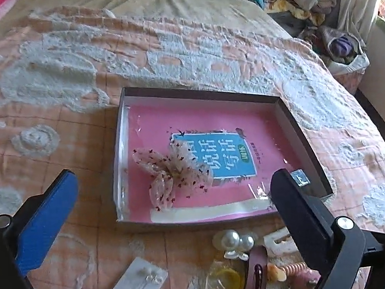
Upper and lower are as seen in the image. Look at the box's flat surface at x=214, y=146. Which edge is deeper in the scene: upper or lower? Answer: Upper
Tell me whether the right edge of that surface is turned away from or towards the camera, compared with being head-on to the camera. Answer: Away
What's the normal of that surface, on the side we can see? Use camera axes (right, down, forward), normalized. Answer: x=0.21, y=-0.63, z=-0.75
